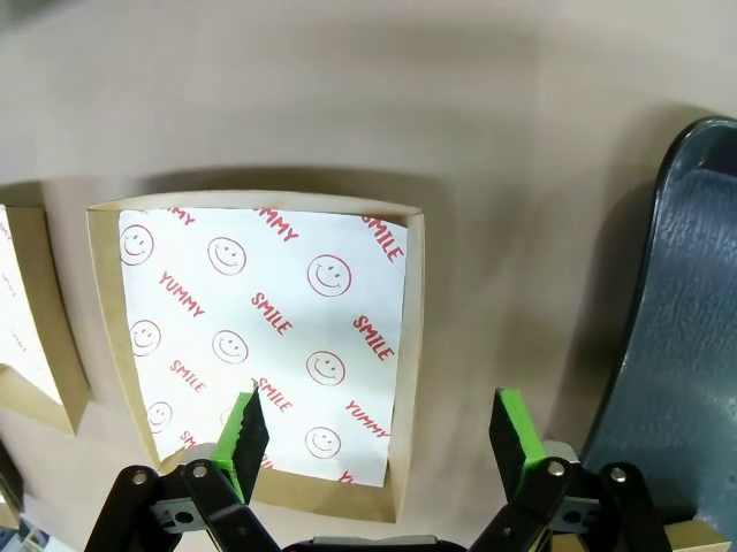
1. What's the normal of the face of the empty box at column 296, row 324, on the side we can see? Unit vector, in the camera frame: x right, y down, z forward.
x=-0.16, y=0.35, z=-0.92
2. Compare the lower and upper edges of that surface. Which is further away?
lower
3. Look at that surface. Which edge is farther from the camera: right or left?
left
